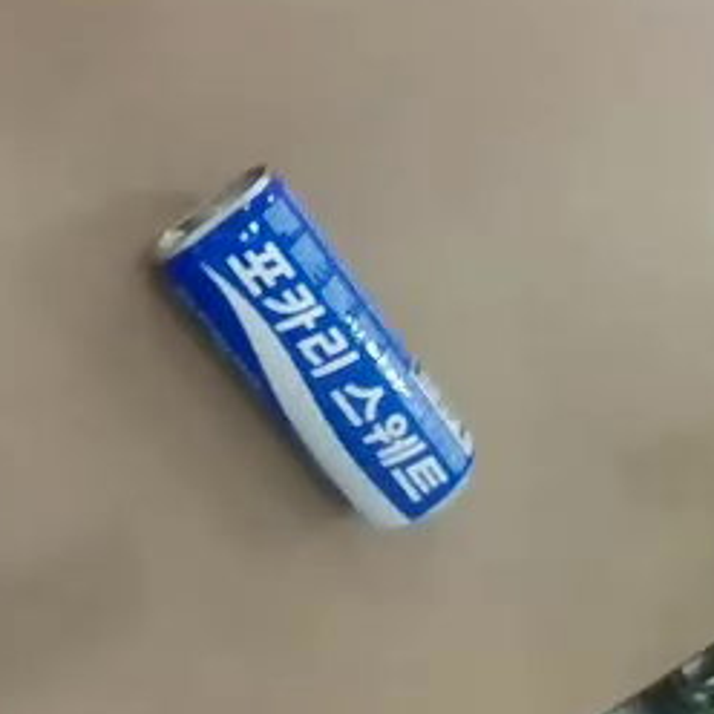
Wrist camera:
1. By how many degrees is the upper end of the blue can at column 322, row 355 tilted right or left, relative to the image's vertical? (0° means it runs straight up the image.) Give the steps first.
Ends: upper column 206, row 202; lower column 438, row 508
Result: Left by 37 degrees.
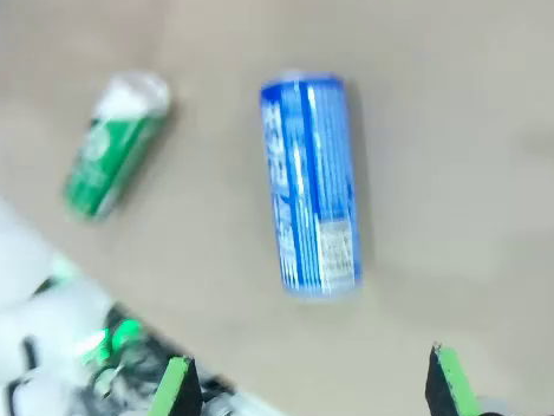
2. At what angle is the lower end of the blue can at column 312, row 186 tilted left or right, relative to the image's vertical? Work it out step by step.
Ends: lower column 323, row 296; upper column 301, row 76
Result: Right by 5 degrees.
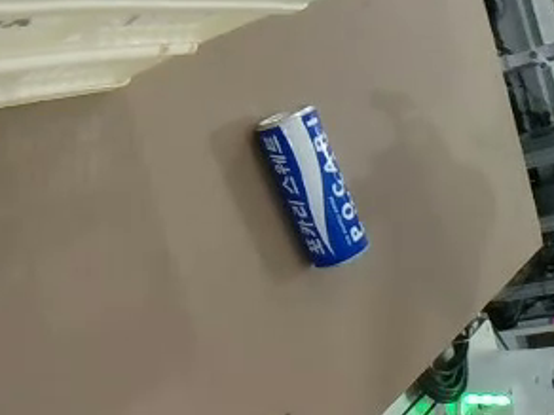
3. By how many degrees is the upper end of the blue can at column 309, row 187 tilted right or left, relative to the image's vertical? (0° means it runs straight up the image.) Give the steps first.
Ends: upper column 274, row 114; lower column 346, row 260
Result: Left by 26 degrees.
